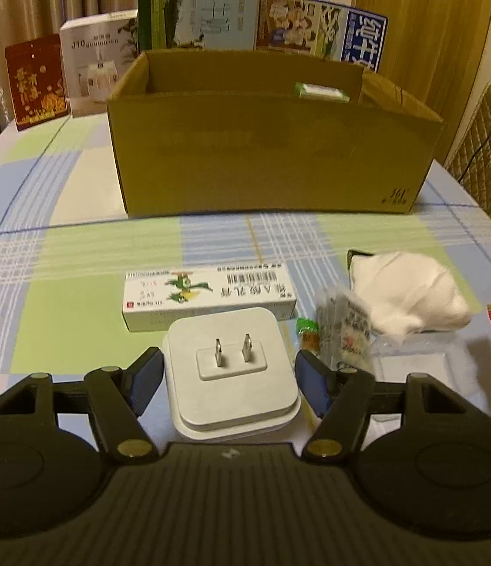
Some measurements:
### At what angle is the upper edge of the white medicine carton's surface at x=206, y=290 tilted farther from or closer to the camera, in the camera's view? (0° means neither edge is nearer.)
farther by 38 degrees

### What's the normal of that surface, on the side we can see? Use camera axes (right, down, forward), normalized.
[0.09, -0.63, -0.77]

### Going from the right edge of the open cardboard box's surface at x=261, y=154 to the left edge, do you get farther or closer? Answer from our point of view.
closer

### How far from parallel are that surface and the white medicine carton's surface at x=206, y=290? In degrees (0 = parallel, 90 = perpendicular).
88 degrees

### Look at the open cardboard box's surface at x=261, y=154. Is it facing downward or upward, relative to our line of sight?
down

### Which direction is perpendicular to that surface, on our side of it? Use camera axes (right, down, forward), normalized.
[0.12, 0.79, -0.60]

